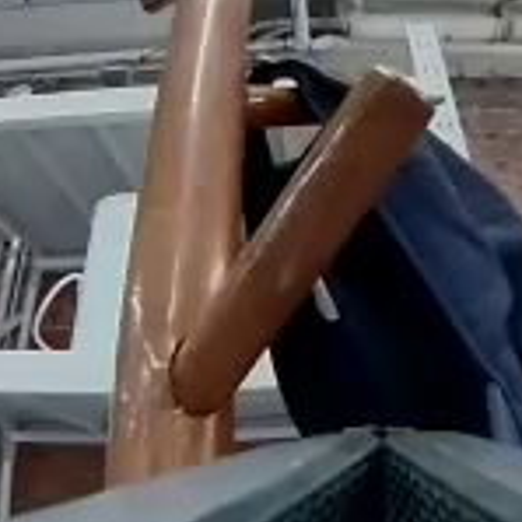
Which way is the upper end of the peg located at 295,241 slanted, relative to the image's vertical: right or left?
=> Right
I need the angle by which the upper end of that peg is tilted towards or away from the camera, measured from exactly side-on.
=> Towards by 25°
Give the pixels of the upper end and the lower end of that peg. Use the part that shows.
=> 411,85 and 174,406
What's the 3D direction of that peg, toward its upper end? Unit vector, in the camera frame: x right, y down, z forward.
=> [0.53, -0.74, -0.43]
